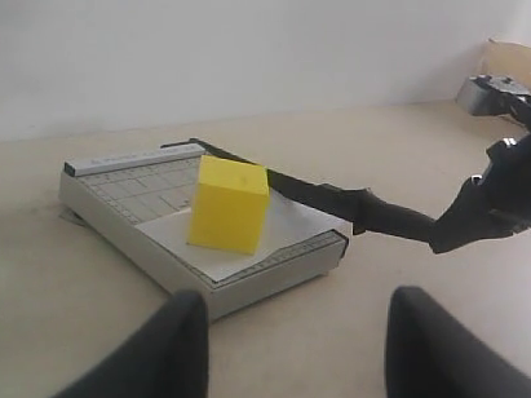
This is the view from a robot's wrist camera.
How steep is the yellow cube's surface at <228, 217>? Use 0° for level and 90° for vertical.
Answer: 89°
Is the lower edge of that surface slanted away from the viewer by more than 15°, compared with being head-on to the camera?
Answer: Yes
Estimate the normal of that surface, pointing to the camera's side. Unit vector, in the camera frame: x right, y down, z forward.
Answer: x=0.05, y=0.49, z=-0.87
